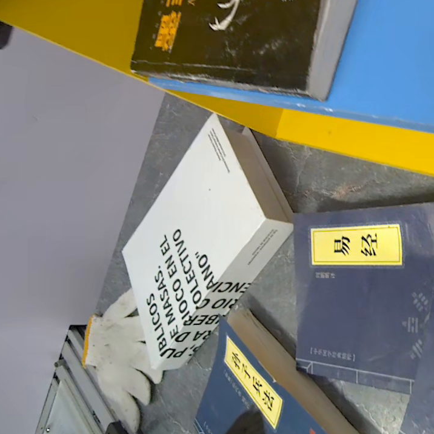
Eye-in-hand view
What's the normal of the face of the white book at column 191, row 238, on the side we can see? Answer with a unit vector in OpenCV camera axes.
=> (-0.83, -0.14, -0.55)
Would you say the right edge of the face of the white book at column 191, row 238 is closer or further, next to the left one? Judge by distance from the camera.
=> Closer.
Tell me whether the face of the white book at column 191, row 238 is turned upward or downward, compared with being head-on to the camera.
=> Up.
